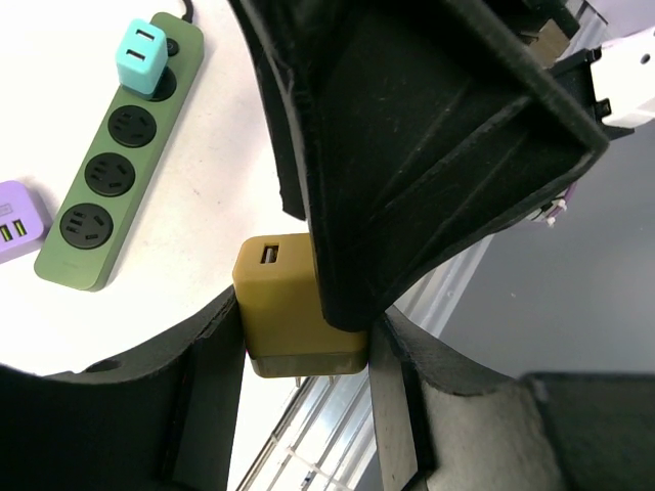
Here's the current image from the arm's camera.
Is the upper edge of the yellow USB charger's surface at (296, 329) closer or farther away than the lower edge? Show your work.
Normal (right, down, forward): x=-0.07, y=0.42, z=-0.91
Result: closer
